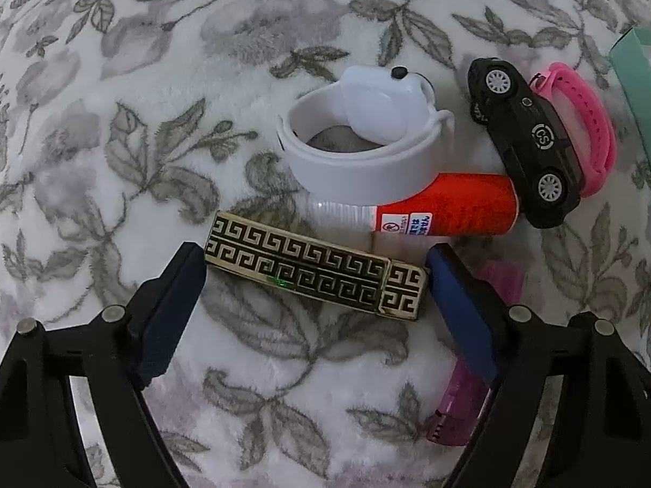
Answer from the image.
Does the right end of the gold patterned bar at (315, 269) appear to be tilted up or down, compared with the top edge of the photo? down
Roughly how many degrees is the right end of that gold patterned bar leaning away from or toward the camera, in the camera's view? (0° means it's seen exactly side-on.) toward by 2°
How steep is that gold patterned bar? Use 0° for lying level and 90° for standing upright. 1°
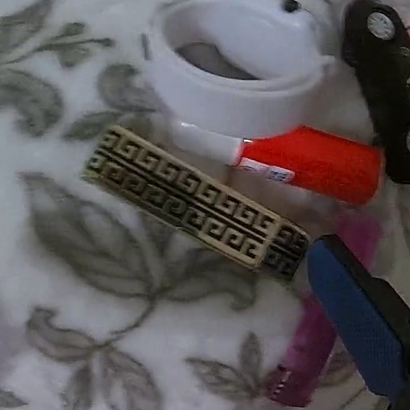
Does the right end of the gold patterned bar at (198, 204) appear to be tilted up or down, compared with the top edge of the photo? down
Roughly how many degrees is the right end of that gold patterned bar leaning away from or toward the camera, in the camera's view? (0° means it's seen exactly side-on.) away by 10°
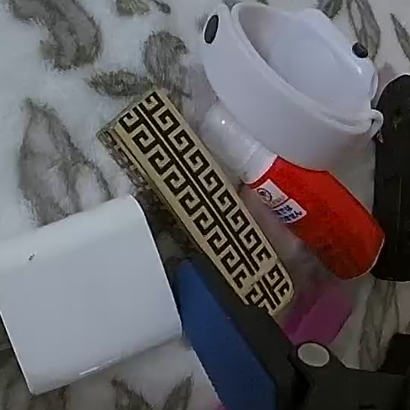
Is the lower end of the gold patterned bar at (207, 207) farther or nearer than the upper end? farther
